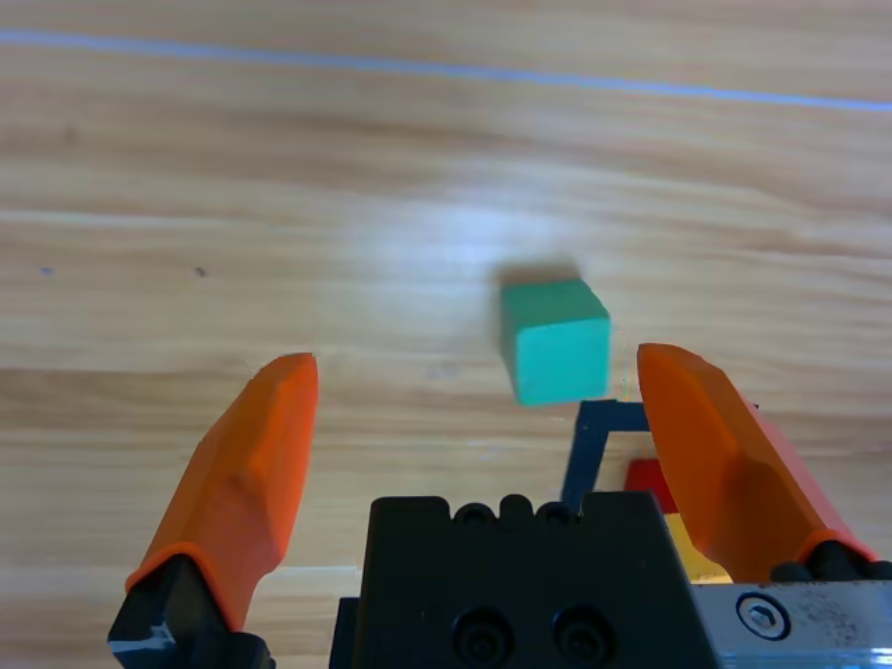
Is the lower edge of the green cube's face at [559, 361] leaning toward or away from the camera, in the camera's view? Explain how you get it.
Normal (right, down, forward): x=0.06, y=0.45, z=-0.89
Result: Away.
